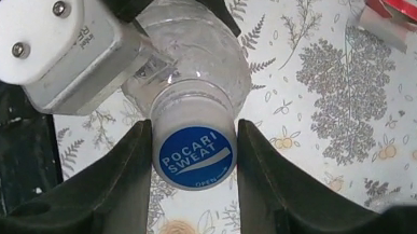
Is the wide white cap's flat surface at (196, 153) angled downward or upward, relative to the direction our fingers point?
up
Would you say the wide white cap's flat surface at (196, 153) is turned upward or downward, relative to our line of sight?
down
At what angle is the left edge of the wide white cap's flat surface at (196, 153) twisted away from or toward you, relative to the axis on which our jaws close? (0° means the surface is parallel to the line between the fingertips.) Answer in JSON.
{"direction": "toward", "degrees": 5}
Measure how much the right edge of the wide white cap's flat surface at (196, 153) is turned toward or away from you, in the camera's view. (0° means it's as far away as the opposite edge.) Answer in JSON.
{"direction": "away", "degrees": 5}
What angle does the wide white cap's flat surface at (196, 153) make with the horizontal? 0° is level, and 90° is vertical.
21°
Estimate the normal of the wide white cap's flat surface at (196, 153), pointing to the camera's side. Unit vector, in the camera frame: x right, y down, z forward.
[0.11, 0.40, -0.91]
